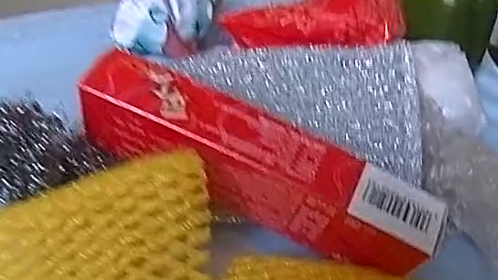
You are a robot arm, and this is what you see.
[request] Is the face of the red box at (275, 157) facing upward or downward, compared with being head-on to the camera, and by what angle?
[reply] 31 degrees upward
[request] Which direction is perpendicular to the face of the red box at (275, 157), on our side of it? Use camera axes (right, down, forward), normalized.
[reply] (0.19, -0.53, -0.83)
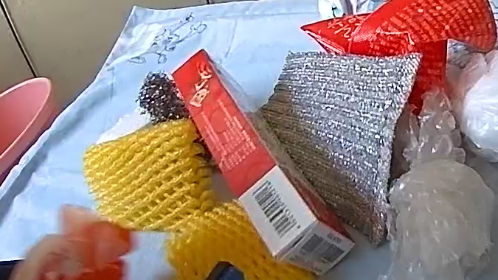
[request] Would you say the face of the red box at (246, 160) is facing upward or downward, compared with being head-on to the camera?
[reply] Upward
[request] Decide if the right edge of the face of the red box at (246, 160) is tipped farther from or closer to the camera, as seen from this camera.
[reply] Closer to the camera
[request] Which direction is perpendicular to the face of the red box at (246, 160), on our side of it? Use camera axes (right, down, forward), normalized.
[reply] (-0.51, -0.45, -0.73)
